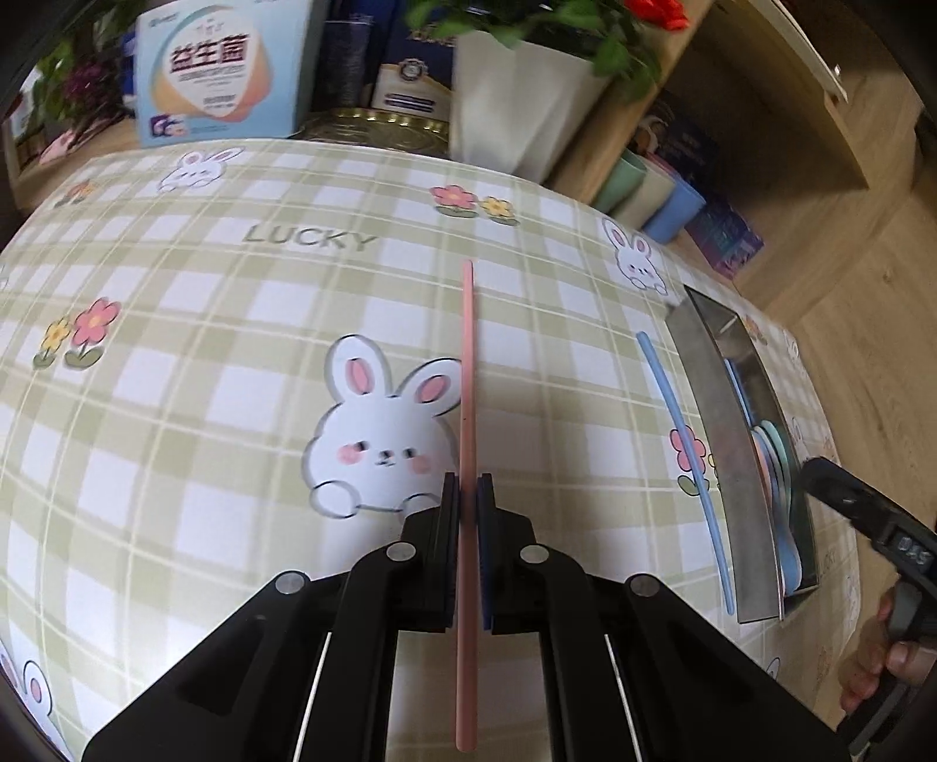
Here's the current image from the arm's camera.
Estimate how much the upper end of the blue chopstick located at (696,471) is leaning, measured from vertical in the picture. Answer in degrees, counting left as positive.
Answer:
18
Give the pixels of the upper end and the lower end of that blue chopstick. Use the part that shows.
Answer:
(639,331) and (731,616)
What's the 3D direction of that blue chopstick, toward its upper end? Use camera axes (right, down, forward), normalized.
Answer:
x=-0.18, y=-0.86, z=0.48
